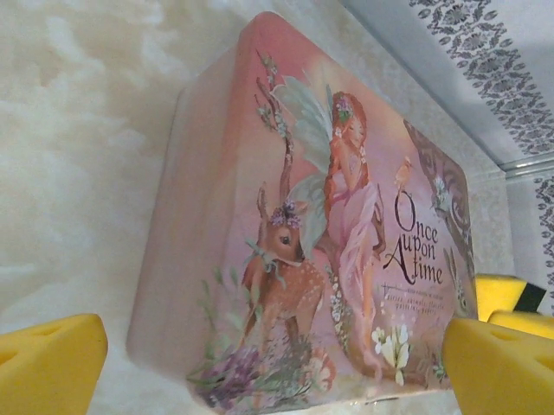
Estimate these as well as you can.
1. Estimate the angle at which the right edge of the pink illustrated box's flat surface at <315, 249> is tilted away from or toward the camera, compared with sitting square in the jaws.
41 degrees away from the camera
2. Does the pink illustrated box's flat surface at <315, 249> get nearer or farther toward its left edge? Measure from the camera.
nearer
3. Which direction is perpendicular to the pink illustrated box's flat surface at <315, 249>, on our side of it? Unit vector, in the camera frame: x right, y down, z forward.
x=0.67, y=-0.16, z=-0.73
